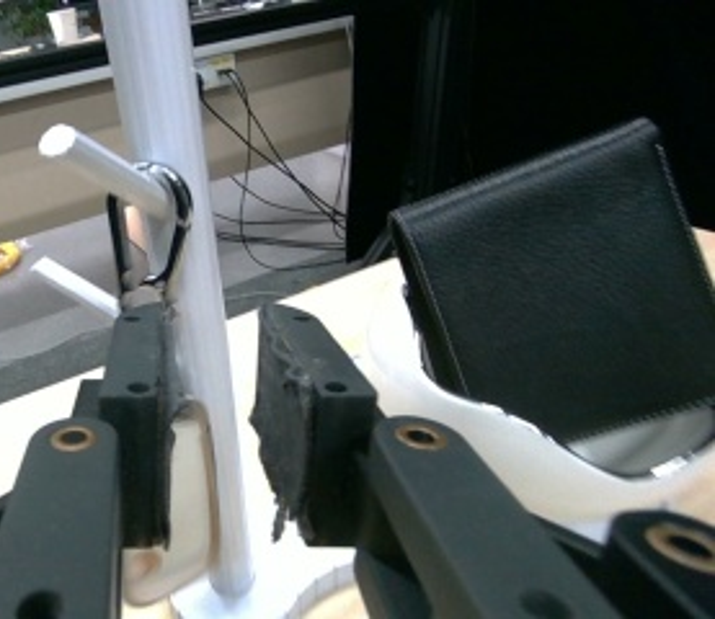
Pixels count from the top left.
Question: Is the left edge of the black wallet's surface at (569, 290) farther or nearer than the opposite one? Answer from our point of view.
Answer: Nearer

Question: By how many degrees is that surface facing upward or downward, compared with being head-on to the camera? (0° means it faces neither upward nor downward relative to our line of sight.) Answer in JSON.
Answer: {"direction": "down", "degrees": 5}

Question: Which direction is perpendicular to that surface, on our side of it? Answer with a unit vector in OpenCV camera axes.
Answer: x=0.15, y=0.11, z=-0.98

